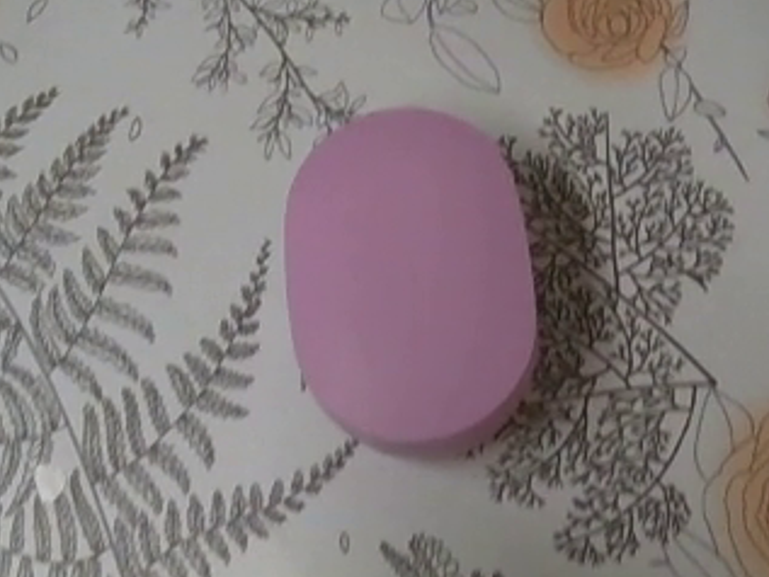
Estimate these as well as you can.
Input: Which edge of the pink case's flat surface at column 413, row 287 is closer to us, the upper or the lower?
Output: The lower edge.
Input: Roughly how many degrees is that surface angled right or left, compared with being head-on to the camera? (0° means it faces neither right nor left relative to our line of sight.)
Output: 7° left.
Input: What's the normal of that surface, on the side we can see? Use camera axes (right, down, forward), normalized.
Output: [-0.15, -0.35, -0.93]
